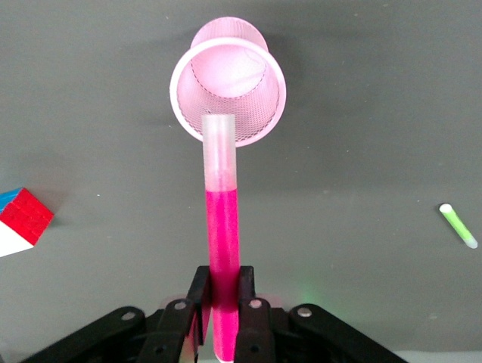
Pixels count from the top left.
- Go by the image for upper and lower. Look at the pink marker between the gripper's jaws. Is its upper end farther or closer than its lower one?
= closer
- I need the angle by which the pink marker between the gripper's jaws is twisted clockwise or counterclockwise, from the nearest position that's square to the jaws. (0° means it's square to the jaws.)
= 0°
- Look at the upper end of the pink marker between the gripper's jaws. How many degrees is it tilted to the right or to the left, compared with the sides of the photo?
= 2° to the left
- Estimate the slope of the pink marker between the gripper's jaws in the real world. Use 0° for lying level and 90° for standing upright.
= 30°
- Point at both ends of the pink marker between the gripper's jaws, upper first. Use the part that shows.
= (218, 115) and (227, 362)
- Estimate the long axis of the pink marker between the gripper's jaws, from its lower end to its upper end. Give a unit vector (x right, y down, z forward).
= (-0.02, -0.99, -0.15)
